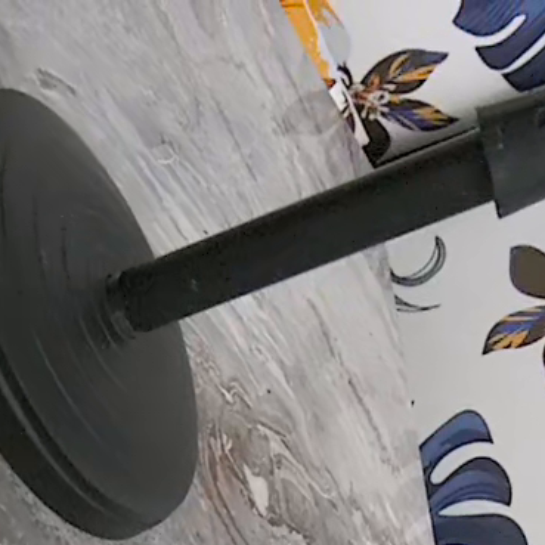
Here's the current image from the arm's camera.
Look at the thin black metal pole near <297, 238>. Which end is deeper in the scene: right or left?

Left

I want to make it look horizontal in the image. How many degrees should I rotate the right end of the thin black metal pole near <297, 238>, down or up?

Turn it down by 21 degrees

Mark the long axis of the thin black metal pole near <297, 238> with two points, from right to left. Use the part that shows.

<489, 163> and <112, 311>

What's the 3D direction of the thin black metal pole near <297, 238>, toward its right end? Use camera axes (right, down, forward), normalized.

[0.92, -0.32, -0.21]

